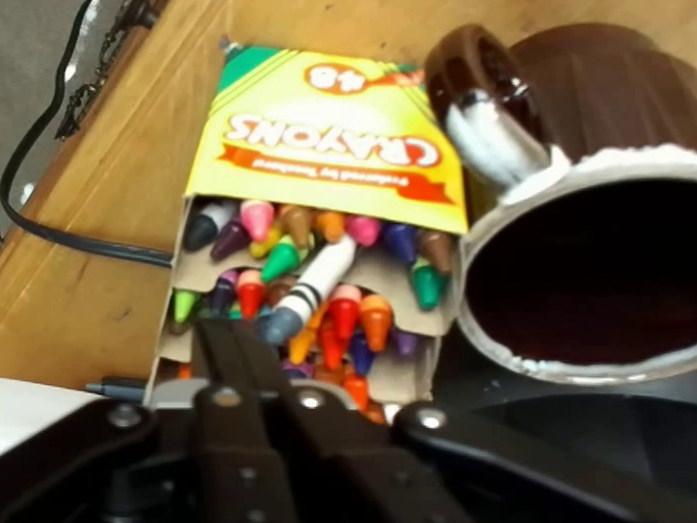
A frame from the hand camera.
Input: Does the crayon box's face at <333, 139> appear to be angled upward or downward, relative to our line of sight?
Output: upward
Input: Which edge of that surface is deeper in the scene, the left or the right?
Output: the right edge
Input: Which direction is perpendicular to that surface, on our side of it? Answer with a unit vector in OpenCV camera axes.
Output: (0.18, -0.71, -0.68)
